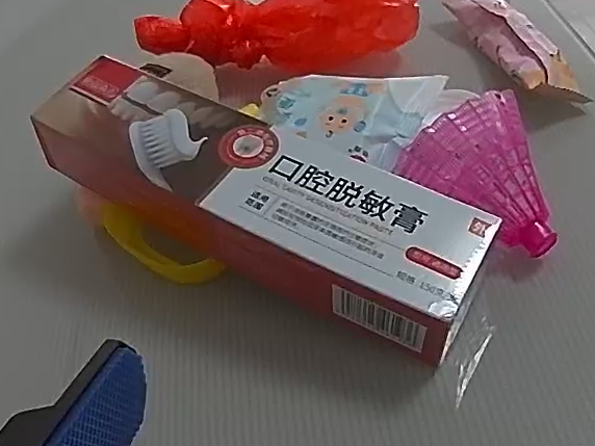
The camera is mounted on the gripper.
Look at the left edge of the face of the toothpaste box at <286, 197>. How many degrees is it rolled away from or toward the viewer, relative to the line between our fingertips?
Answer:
3° toward the viewer
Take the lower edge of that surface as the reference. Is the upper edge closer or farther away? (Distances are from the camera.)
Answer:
Farther away
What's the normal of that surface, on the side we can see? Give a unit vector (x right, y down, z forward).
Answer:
[-0.05, -0.62, -0.79]
